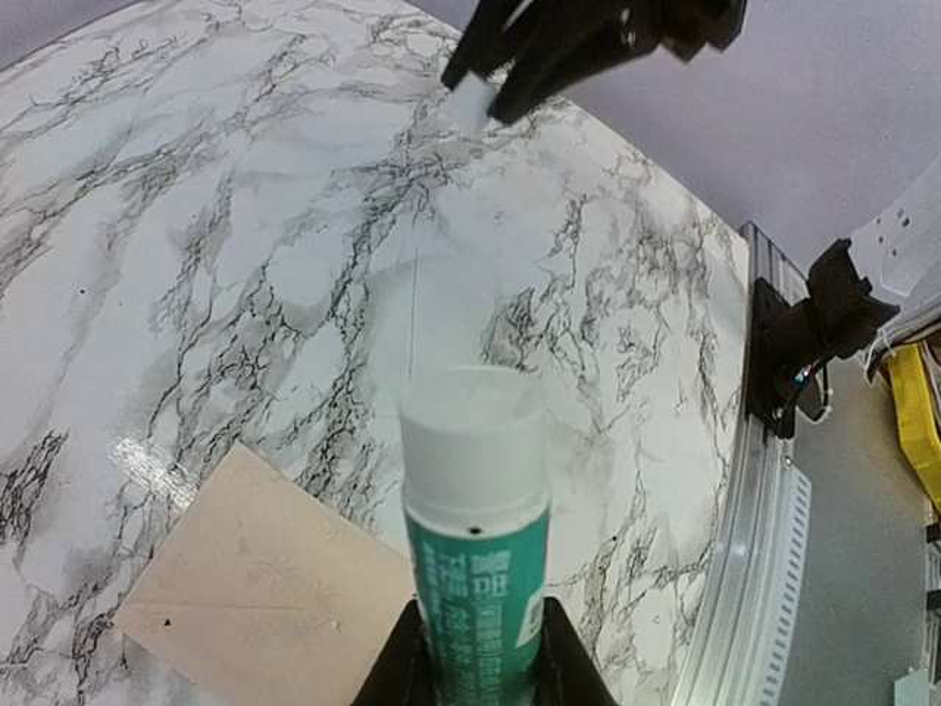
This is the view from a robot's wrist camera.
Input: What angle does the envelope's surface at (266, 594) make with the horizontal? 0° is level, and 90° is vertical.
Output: 1 deg
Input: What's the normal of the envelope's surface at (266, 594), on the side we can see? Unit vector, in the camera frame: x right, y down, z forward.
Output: x=0.38, y=-0.44, z=-0.82
